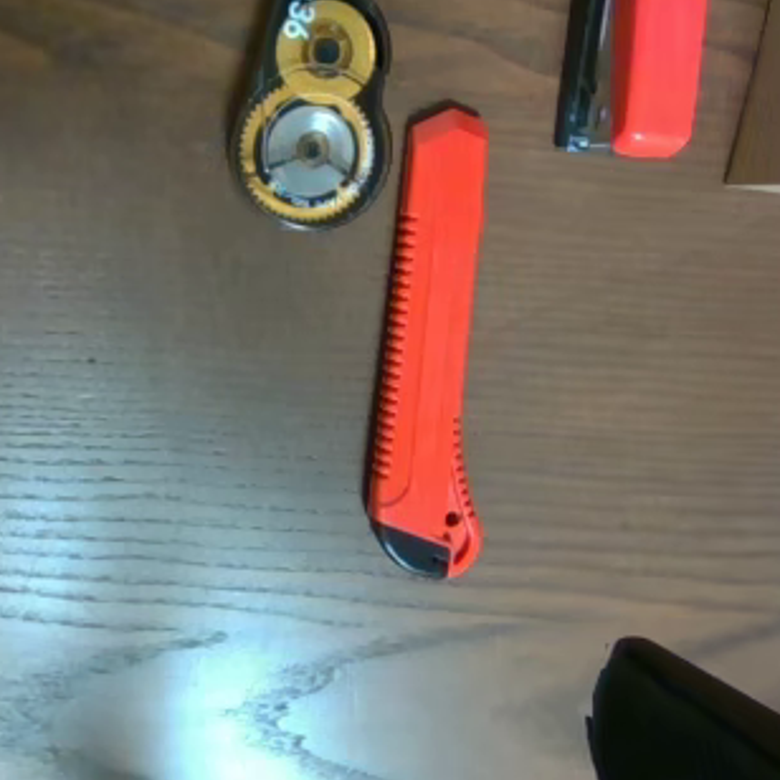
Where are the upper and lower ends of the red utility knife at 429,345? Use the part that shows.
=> 452,107 and 407,573
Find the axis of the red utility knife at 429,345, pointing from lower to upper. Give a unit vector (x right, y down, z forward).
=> (0.09, -0.99, -0.14)
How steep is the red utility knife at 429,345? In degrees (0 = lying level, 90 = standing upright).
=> 3°
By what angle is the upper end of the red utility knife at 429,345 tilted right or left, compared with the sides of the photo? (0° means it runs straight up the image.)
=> right by 6°
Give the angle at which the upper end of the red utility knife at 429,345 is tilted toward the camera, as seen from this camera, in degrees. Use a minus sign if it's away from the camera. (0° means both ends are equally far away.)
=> 5
